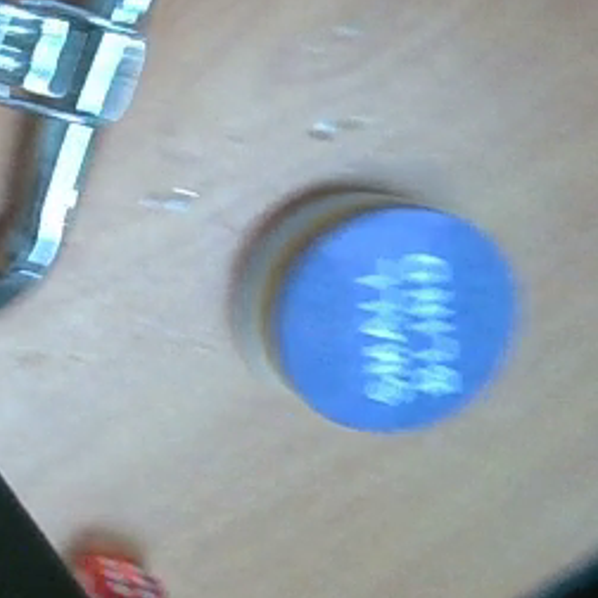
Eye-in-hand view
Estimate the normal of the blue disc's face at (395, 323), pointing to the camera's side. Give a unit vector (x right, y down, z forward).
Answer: (0.41, 0.33, -0.85)
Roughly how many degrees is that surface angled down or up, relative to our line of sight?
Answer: 23 degrees down
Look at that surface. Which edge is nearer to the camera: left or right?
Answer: left
